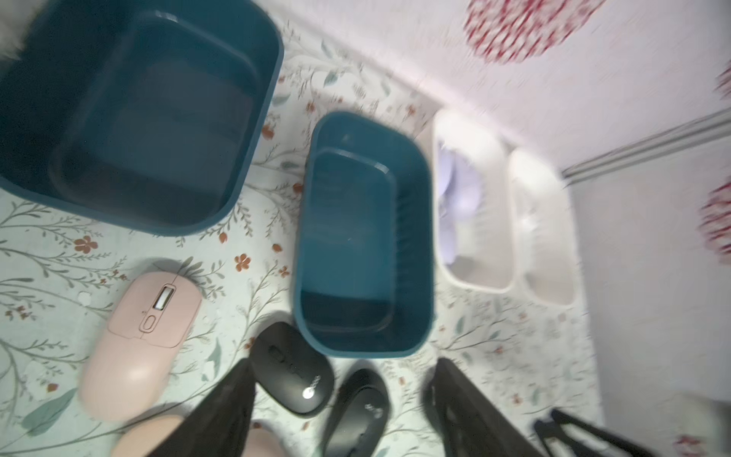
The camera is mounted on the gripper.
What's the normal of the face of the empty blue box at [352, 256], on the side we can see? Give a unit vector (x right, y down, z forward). (0.45, -0.24, -0.86)
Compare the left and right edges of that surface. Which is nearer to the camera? Left.
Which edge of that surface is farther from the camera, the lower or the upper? Upper.
